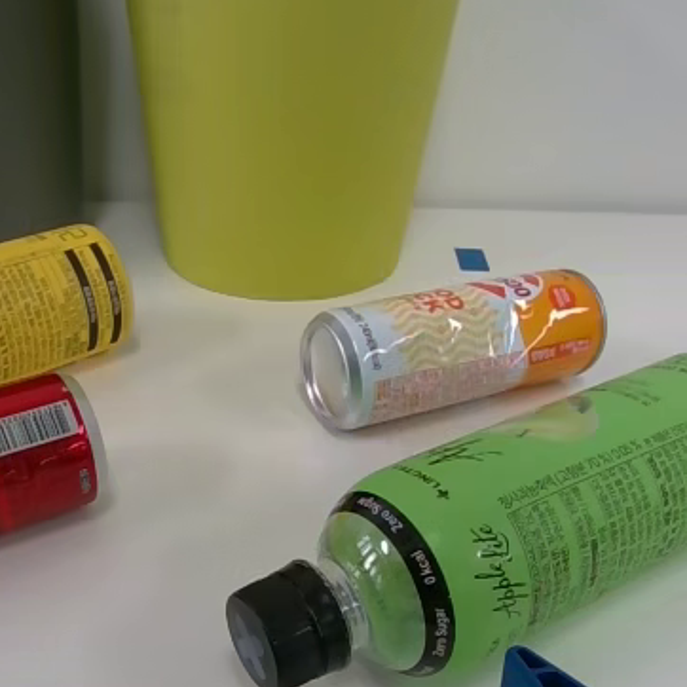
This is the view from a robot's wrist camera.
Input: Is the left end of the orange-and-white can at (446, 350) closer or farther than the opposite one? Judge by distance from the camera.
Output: closer
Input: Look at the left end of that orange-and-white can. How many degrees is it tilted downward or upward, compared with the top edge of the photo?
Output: downward by 15 deg
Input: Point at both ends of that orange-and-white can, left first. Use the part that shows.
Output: (304, 387) and (604, 309)
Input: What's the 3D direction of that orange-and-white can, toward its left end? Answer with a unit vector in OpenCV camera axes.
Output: x=-0.88, y=0.21, z=-0.43
